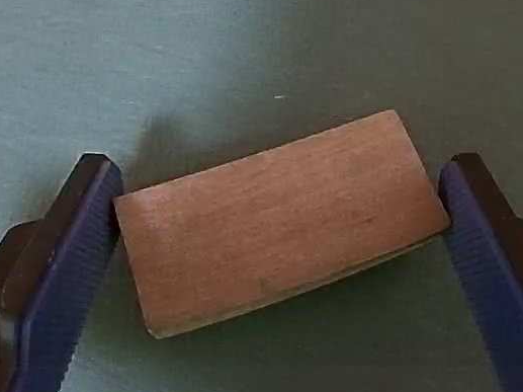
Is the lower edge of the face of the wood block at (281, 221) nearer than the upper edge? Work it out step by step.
Normal (right, down, forward): x=0.01, y=-0.34, z=-0.94
Result: yep
